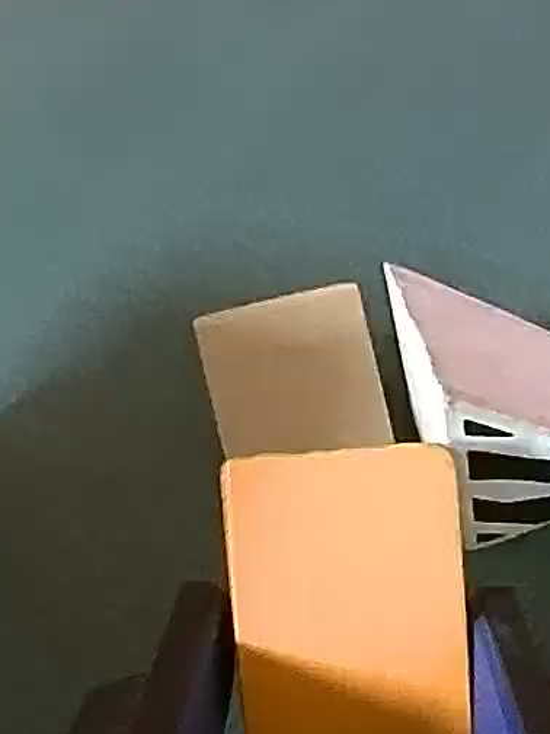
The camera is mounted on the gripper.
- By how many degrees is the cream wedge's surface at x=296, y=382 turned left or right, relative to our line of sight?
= 4 deg left
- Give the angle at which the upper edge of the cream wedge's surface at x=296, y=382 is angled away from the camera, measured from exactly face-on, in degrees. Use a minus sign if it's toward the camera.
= 0
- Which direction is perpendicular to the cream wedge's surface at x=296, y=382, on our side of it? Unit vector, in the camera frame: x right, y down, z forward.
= [-0.09, -0.01, -1.00]
